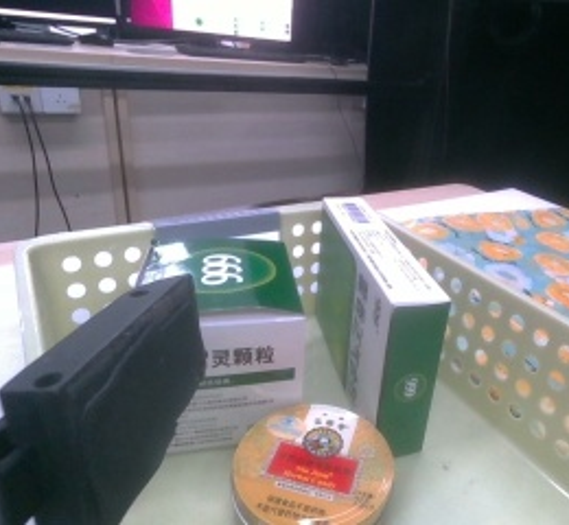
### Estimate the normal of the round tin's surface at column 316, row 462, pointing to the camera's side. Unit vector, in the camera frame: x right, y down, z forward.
[0.03, -0.89, -0.46]

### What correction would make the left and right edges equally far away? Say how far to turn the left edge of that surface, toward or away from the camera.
Turn it 3° away from the camera.

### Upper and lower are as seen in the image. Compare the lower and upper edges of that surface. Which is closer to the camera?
The lower edge.

